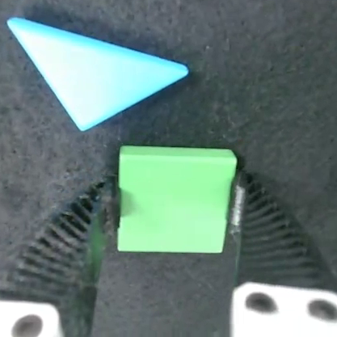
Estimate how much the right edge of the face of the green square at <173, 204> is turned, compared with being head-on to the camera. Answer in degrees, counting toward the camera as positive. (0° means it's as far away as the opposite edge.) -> -2
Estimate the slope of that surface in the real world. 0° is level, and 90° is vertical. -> 2 deg.
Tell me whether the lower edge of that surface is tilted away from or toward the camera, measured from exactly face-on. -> Away.
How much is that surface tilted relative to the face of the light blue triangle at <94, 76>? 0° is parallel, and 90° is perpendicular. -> 5 deg.
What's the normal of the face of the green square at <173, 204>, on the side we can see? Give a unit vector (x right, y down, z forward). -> x=0.02, y=0.49, z=-0.87
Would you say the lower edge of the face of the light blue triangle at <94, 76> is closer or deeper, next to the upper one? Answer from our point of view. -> Deeper.
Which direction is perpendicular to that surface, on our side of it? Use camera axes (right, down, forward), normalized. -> x=0.08, y=0.44, z=-0.89
